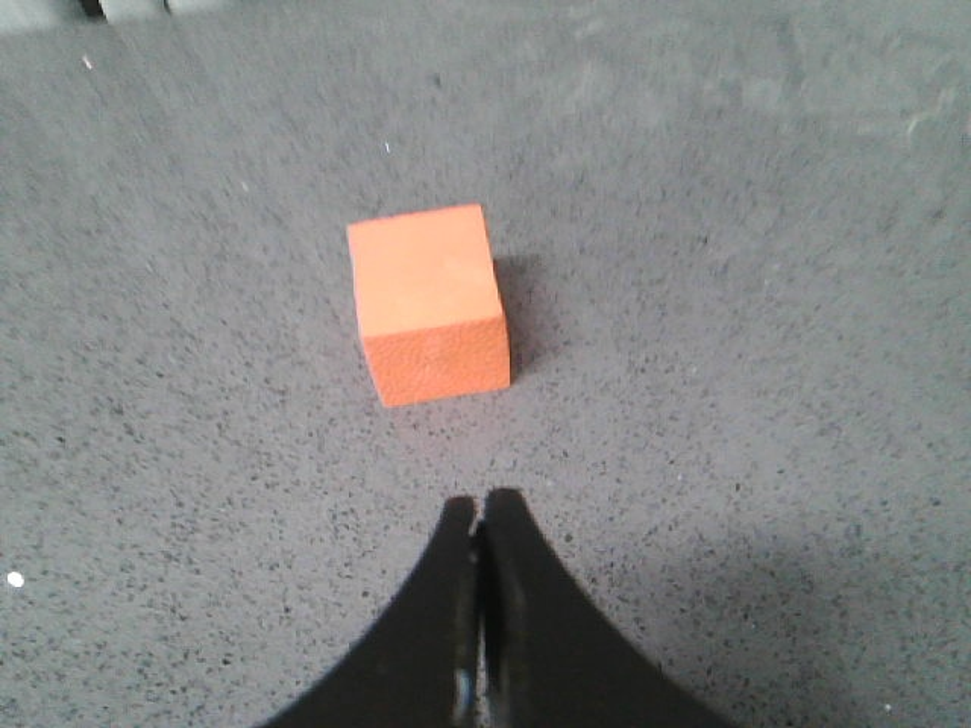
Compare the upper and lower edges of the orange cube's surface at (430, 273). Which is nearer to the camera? Lower.
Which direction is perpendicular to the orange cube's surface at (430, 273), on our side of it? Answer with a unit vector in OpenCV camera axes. x=-0.04, y=-0.54, z=-0.84
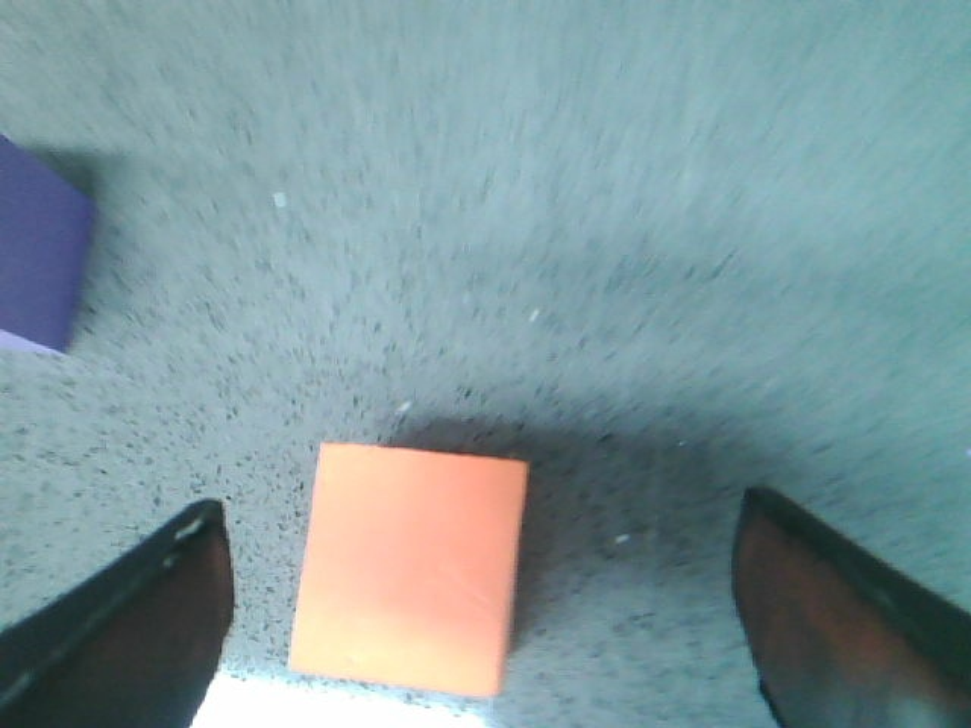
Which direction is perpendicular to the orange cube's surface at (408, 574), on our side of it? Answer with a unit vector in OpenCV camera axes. x=-0.04, y=-0.16, z=-0.99
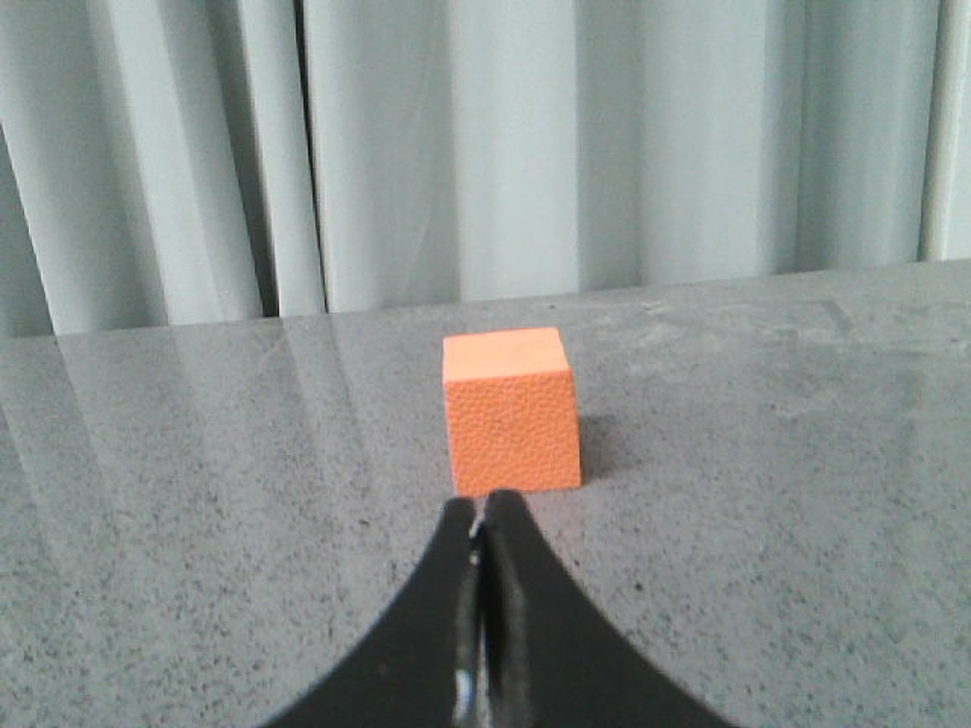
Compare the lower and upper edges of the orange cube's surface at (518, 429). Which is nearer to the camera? Upper.
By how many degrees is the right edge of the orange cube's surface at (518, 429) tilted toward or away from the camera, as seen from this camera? Away by 5°.
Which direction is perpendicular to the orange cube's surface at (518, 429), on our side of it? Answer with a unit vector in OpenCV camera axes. x=0.04, y=0.38, z=-0.93
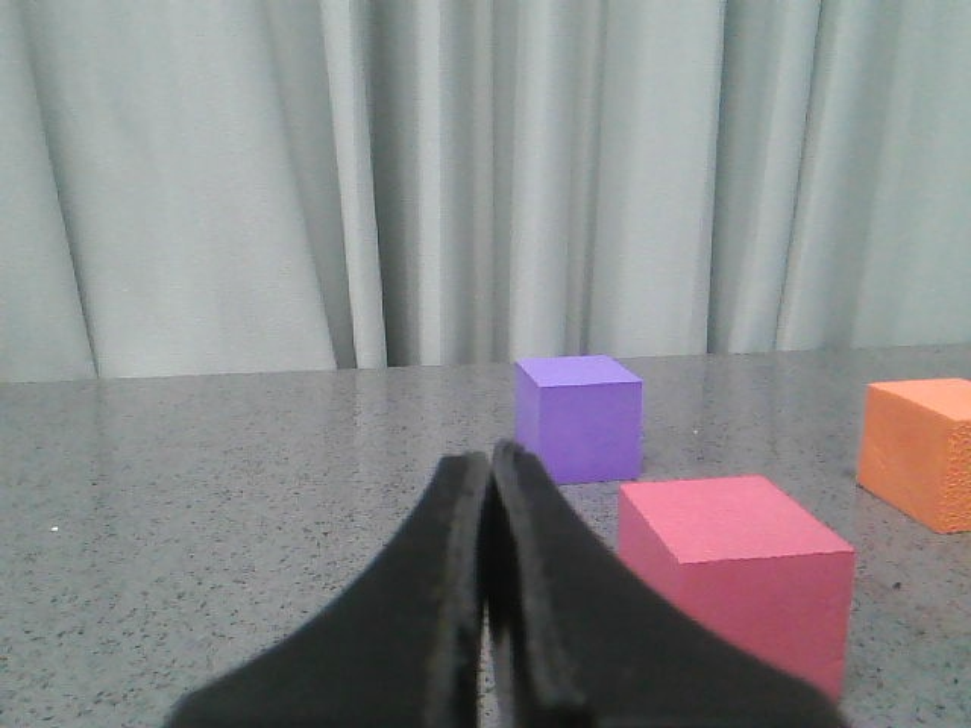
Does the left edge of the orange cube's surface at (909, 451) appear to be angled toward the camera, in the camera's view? No.
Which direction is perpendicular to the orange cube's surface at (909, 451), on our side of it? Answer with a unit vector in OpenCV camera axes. x=-0.98, y=0.08, z=-0.18
